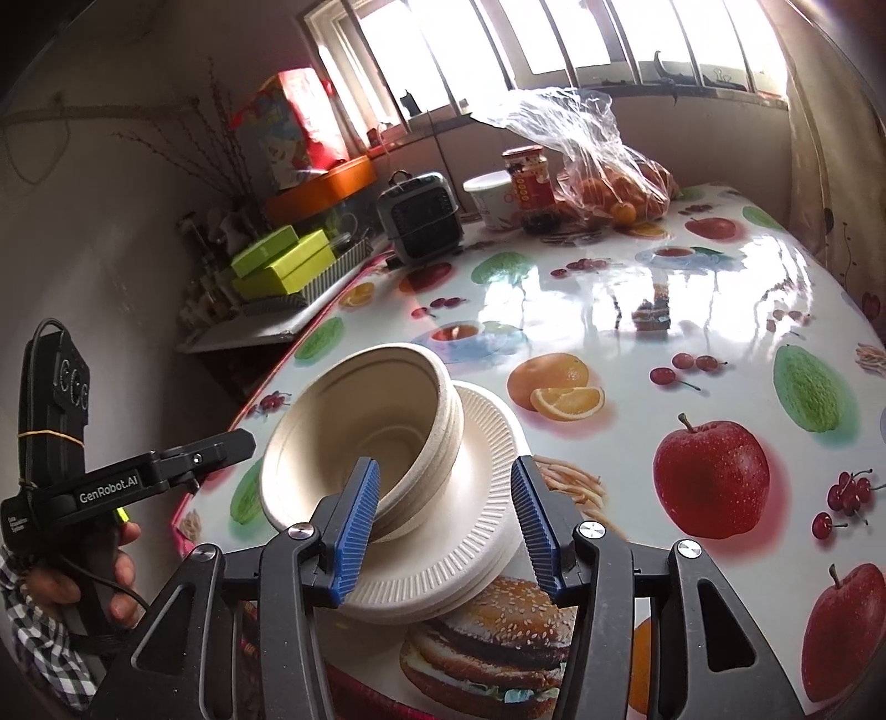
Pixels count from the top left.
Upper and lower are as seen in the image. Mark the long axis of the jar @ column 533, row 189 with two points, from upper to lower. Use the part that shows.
column 521, row 147 and column 544, row 233

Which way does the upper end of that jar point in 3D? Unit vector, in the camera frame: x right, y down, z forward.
x=-0.34, y=-0.73, z=-0.60

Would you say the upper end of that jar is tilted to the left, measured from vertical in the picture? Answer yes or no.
yes

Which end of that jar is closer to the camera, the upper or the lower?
upper

